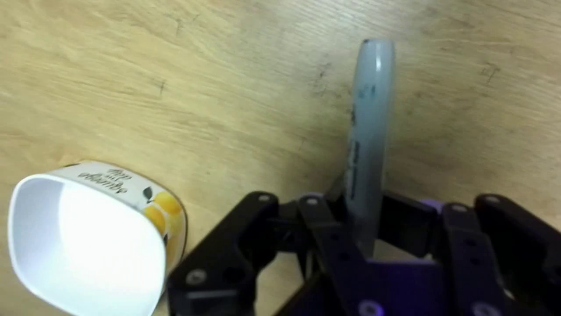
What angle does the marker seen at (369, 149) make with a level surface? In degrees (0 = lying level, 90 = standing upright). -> 10°
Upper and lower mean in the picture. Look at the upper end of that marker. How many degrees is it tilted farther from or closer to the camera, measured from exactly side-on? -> closer to the camera by 8°
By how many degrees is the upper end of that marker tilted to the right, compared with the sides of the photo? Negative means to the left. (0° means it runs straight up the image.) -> 6
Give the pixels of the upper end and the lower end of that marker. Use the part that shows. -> (380, 39) and (357, 255)
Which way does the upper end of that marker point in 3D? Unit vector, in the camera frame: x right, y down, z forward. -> x=0.06, y=-0.98, z=-0.18
